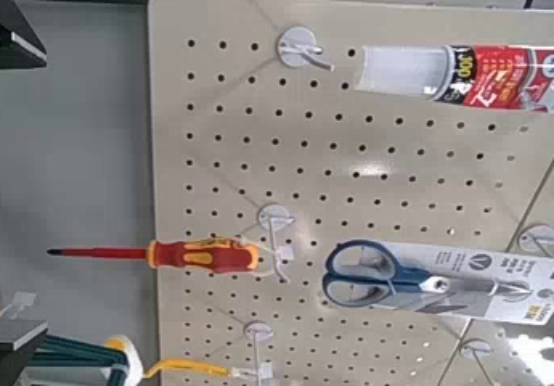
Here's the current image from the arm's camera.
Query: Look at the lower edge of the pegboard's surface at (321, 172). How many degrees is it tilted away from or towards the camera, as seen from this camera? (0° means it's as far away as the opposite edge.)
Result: Away by 23 deg
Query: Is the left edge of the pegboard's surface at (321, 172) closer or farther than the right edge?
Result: Closer
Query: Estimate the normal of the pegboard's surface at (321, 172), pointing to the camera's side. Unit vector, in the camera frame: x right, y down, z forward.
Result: x=0.08, y=0.43, z=-0.90
